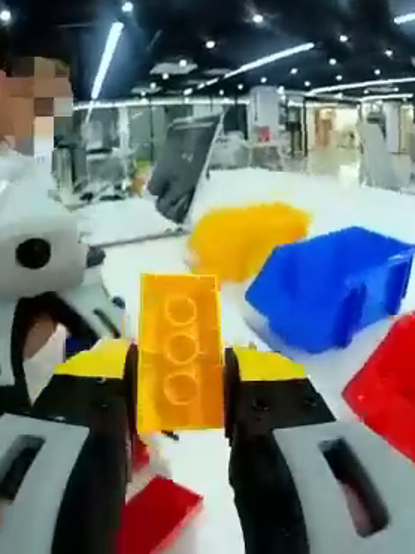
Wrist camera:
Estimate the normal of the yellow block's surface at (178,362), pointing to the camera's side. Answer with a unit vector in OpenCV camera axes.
x=0.12, y=-0.49, z=-0.86
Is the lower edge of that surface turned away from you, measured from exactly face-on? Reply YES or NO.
NO
